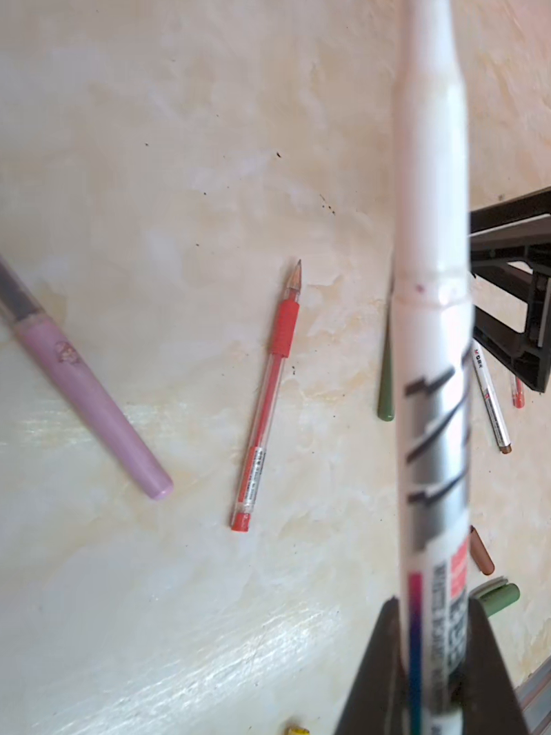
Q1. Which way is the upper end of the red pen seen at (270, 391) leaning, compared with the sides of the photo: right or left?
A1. right

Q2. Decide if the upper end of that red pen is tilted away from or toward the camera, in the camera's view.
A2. away from the camera

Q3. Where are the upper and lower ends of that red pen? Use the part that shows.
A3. (299, 261) and (238, 531)

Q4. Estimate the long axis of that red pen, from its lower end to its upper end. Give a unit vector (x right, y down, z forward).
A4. (0.22, -0.95, 0.24)

